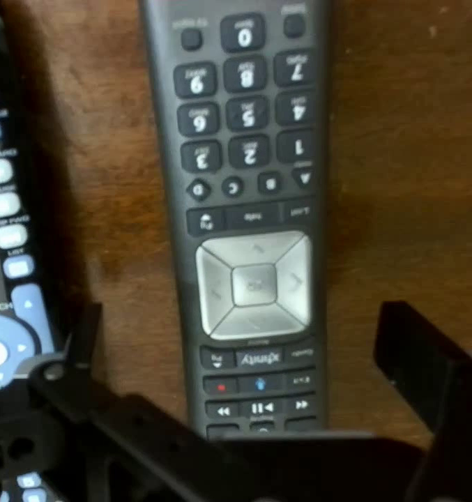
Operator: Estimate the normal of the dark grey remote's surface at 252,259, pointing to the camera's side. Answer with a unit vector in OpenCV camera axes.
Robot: [0.15, 0.37, -0.92]
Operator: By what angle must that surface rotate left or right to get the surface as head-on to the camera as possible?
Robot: turn it 11 degrees left
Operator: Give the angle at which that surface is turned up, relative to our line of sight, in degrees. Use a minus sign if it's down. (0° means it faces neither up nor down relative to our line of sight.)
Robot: -23
